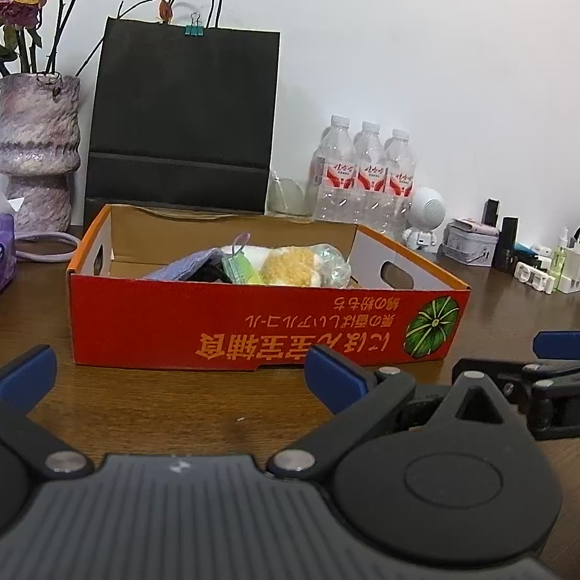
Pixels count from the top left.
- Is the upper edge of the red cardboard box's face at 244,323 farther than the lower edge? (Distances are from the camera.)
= no
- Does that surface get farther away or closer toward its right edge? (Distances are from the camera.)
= farther away
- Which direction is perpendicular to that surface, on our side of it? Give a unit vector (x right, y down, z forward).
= (0.31, 0.45, -0.84)
